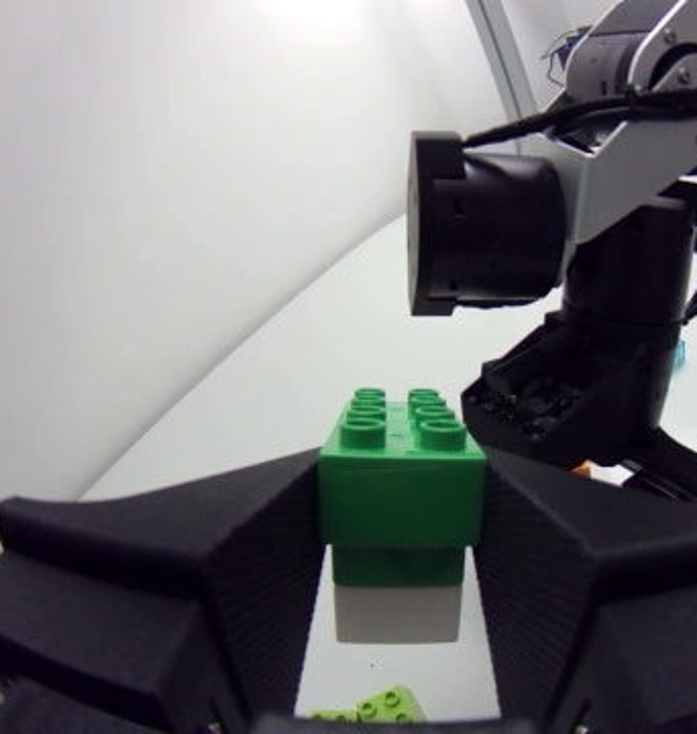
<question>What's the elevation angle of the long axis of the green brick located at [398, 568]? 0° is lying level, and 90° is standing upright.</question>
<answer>21 deg.</answer>
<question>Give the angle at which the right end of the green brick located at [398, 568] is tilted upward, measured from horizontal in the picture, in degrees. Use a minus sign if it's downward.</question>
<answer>0</answer>
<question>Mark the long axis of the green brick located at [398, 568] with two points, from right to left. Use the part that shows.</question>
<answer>[463, 566] and [332, 567]</answer>
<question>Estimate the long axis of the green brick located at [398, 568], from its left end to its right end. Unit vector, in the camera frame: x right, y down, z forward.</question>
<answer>[1.00, 0.00, -0.10]</answer>
